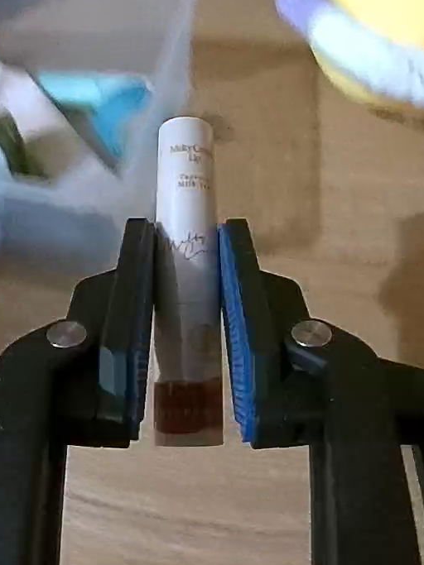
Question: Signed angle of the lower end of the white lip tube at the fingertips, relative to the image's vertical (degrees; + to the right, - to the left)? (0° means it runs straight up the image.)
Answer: 1

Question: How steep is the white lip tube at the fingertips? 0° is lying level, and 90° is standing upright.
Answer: 12 degrees.

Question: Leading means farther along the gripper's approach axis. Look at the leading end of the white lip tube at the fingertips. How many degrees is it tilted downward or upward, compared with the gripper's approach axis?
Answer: Up by 38 degrees.

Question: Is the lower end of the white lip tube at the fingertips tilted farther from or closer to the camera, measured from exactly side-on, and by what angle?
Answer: Closer by 20 degrees.

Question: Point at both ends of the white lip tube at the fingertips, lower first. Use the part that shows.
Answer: (x=189, y=446) and (x=183, y=116)

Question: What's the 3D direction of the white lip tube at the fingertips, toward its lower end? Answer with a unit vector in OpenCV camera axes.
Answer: x=0.04, y=0.95, z=-0.31

